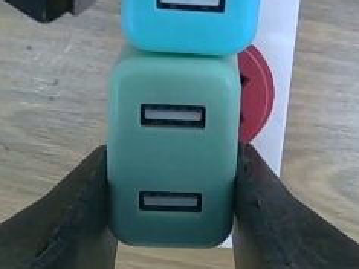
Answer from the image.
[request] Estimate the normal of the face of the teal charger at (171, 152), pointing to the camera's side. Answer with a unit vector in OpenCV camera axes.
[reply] [-0.03, 0.31, -0.95]
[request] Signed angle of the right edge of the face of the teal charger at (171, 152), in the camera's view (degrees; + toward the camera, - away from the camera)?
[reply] 2
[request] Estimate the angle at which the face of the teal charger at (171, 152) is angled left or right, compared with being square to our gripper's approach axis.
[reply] 0°.
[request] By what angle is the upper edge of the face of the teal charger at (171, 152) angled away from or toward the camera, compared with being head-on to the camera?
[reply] Toward by 20°.
